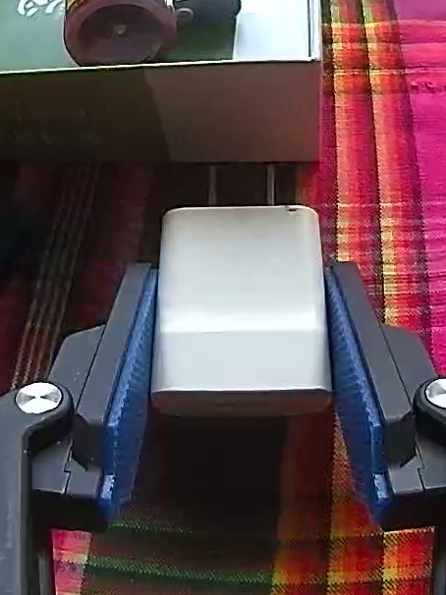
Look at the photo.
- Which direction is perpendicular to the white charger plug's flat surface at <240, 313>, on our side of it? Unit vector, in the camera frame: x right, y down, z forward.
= x=-0.03, y=-0.39, z=-0.92
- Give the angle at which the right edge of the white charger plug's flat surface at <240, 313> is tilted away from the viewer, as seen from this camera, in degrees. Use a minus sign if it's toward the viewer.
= -1
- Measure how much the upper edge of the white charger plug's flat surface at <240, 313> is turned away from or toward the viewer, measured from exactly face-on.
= away by 21°
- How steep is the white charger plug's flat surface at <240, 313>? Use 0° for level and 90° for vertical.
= 5°
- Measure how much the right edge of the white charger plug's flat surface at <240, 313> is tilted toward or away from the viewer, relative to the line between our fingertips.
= toward by 1°
